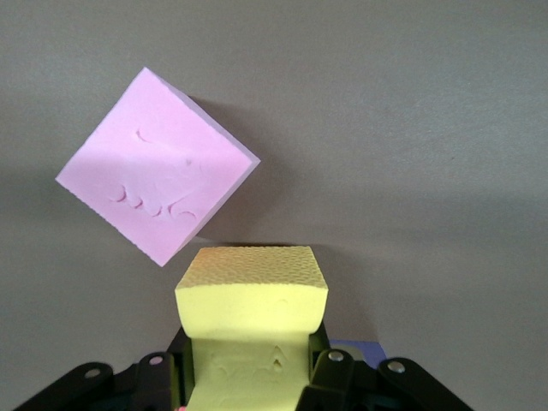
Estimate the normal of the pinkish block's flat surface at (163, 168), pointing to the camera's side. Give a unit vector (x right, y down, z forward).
x=0.00, y=0.14, z=-0.99

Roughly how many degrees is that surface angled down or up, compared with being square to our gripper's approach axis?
down by 1 deg

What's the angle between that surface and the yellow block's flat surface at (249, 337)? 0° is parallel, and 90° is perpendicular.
0 deg

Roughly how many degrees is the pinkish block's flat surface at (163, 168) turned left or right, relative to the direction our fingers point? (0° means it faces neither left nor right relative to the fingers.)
0 deg

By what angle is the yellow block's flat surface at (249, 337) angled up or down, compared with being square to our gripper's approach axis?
down by 1 deg

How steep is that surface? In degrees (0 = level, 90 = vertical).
1 deg

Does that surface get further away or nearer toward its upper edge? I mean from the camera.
nearer

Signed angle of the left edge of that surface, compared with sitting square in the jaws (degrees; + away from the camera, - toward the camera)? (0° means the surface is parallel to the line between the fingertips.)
0

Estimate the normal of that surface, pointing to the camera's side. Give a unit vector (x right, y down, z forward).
x=0.01, y=0.13, z=-0.99

